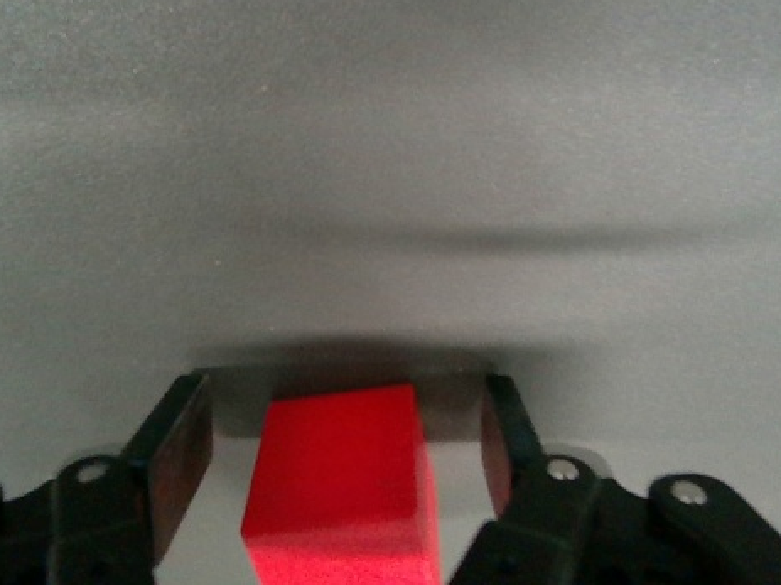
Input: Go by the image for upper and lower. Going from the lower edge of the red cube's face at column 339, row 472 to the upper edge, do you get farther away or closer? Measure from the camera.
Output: farther away
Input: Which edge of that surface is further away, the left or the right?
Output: left
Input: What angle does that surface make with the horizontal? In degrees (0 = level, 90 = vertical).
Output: 86 deg
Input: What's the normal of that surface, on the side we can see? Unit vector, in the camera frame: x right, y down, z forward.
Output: x=-0.14, y=-0.79, z=-0.59
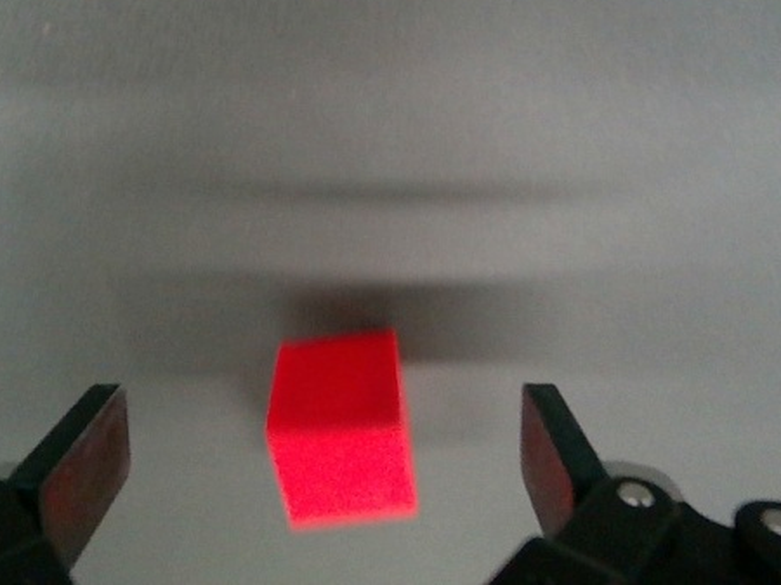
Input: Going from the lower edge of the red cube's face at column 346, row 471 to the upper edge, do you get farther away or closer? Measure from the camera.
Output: closer
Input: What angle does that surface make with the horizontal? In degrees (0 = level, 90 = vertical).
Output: 2 deg
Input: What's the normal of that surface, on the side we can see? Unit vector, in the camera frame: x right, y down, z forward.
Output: x=0.04, y=0.49, z=-0.87
